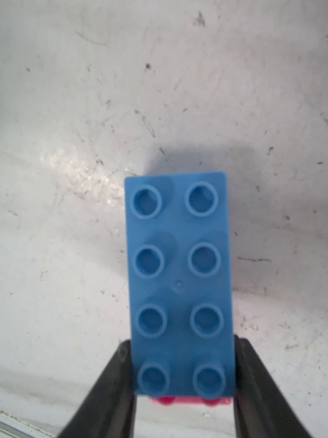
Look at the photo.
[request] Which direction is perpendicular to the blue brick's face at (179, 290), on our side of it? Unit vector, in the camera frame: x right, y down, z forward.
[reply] [-0.14, 0.04, -0.99]
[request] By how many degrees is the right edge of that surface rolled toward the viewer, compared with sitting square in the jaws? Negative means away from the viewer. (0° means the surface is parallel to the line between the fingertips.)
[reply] 3
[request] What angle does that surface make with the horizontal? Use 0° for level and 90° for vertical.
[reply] 22 deg
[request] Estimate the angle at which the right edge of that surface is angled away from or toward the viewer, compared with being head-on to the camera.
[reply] Toward by 5 deg
